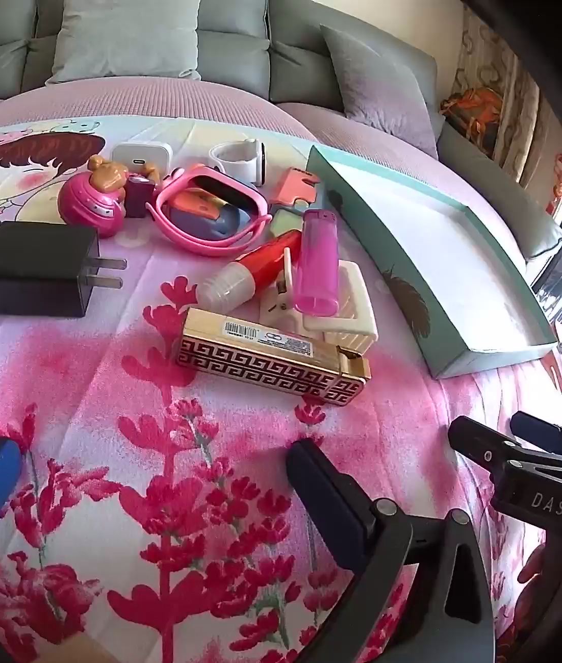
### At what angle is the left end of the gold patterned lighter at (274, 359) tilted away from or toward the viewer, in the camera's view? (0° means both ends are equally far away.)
16° toward the viewer

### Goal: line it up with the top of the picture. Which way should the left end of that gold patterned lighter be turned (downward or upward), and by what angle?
turn it 15° downward

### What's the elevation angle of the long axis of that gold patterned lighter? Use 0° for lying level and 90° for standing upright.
1°

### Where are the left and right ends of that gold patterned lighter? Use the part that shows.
(179, 335) and (368, 385)

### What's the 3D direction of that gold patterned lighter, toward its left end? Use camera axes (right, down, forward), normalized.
(-0.94, -0.25, -0.24)

